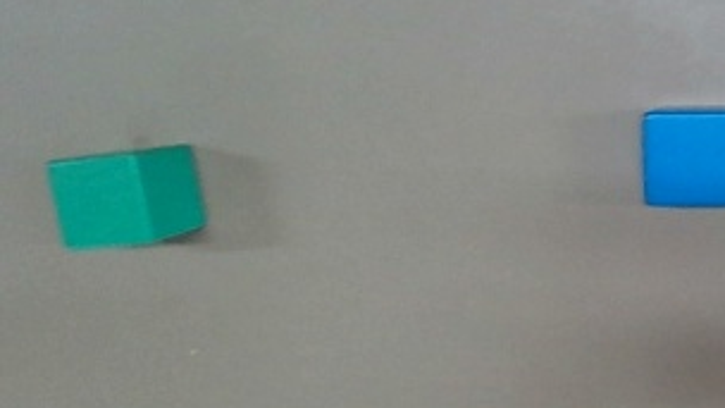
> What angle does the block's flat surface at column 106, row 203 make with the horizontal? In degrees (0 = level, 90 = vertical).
2 deg
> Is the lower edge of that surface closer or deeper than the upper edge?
deeper
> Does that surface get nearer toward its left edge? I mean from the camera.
no
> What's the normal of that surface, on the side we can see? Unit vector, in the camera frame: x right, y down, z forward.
x=-0.39, y=0.18, z=-0.90
